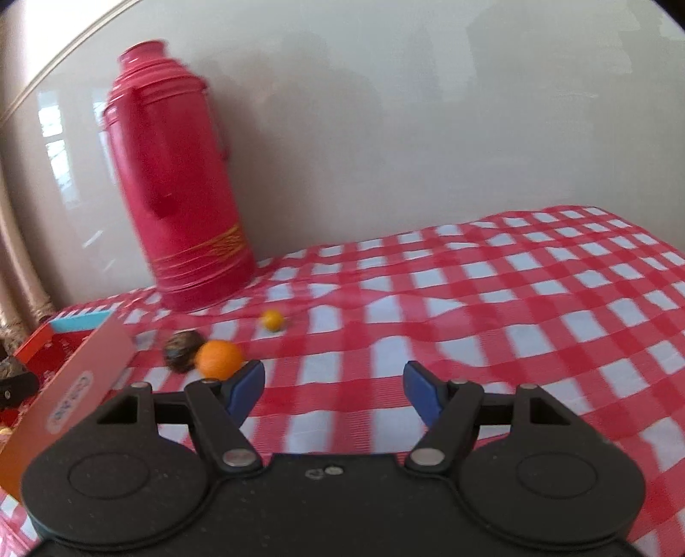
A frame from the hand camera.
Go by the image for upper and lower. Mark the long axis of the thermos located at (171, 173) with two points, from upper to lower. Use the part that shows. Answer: (148, 41) and (212, 304)
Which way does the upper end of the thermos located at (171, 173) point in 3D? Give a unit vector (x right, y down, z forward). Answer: [-0.13, -0.88, -0.46]
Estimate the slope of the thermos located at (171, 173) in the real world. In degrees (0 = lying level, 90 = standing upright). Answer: 86°
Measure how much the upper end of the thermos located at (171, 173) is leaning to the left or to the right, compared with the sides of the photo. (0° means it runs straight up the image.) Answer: 14° to the left
